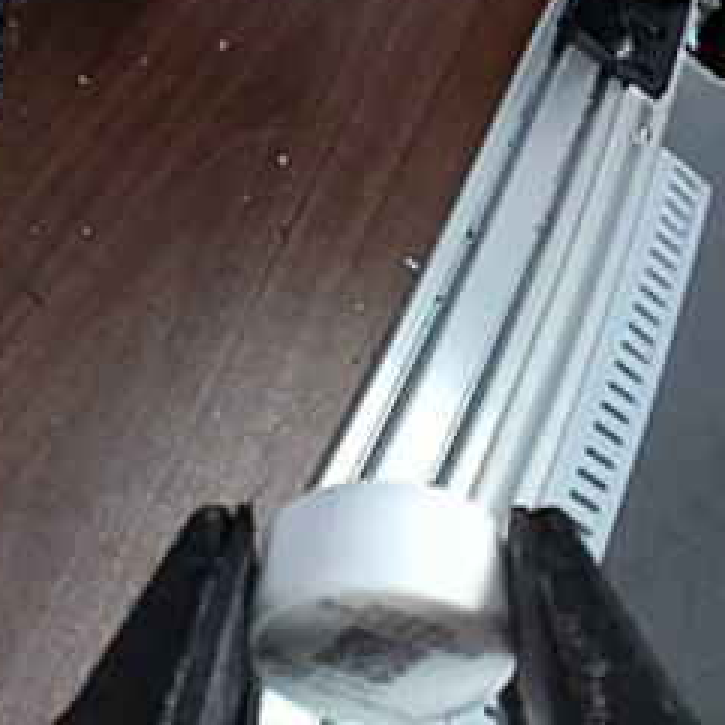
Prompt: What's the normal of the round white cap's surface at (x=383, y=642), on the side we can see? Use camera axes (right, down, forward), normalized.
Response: (-0.03, 0.68, -0.73)

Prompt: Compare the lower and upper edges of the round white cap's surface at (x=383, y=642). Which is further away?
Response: The lower edge

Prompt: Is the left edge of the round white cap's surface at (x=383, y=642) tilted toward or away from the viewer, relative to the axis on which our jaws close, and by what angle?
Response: Away from the viewer by 1 degree

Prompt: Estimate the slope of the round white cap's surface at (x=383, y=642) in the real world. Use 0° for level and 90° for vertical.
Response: 62 degrees

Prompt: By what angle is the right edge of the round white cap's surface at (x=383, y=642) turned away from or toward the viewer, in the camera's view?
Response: Toward the viewer by 2 degrees

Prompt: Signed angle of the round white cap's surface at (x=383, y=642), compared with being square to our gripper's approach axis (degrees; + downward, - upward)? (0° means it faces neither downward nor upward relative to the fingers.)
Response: 0

